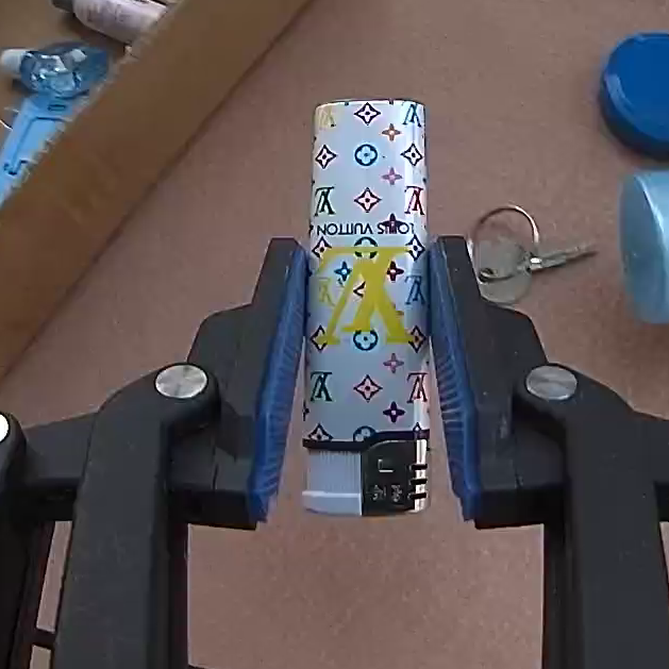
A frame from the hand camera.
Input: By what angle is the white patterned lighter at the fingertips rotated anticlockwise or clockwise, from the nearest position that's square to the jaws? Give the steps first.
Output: Ends: upper (362, 100); lower (371, 514)
Axis, lower to upper (right, down, forward): x=-0.01, y=-0.99, z=0.12
Fingers: x=0.04, y=-0.59, z=0.81
Result: 2 deg anticlockwise.
